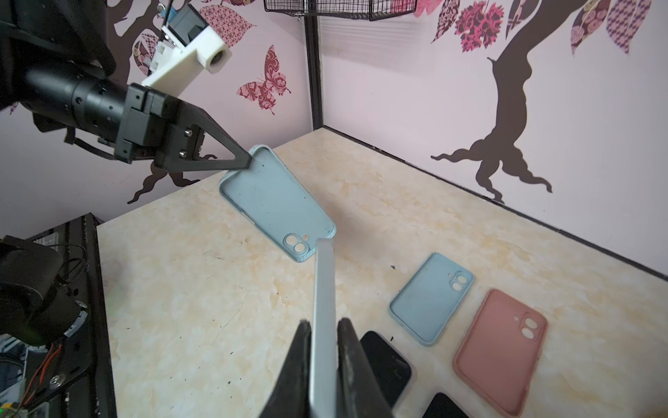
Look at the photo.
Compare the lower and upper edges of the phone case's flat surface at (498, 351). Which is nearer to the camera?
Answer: lower
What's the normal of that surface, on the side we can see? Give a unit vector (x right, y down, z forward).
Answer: x=-0.05, y=-0.76, z=-0.65
